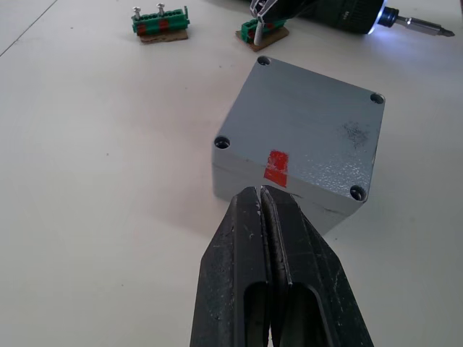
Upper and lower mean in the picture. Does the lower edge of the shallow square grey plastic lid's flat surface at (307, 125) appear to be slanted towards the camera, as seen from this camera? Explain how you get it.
Normal (right, down, forward): (0.09, -0.48, -0.87)
Result: yes
